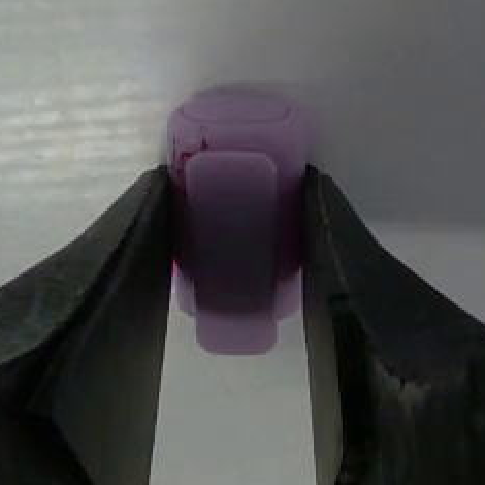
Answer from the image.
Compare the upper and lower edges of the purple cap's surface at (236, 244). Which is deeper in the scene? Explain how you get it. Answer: Normal (right, down, forward): (-0.01, 0.57, -0.82)
Result: Lower
